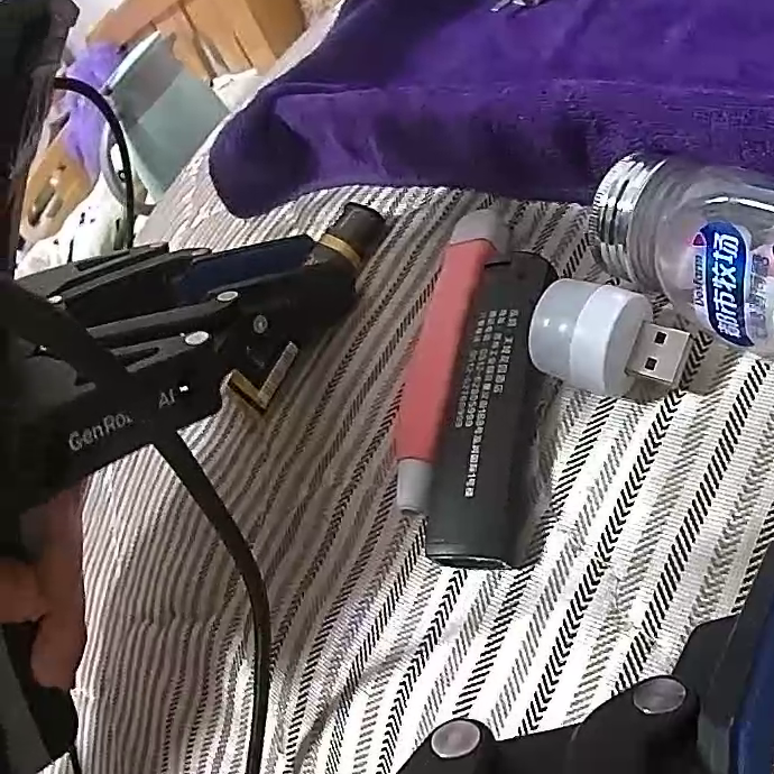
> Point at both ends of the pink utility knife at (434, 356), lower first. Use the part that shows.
(403, 511) and (481, 204)
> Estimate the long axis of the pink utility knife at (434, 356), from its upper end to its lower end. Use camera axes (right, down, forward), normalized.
x=-0.25, y=0.87, z=-0.43
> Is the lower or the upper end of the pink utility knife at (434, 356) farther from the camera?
The upper end
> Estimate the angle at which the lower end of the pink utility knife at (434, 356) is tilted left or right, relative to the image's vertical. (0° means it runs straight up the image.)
Left by 14°
